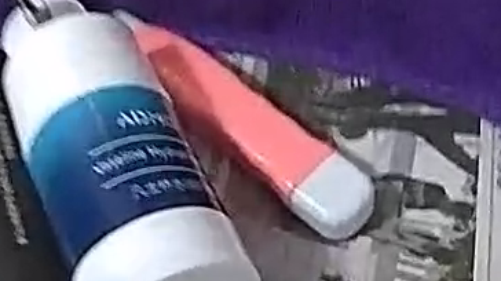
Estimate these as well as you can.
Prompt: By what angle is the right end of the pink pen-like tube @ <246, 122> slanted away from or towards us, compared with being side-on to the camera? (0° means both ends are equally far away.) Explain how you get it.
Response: Ends: right <365, 225>; left <127, 19>
Axis, left to right (right, down, forward): [0.69, 0.60, -0.40]
Result: towards us by 26°

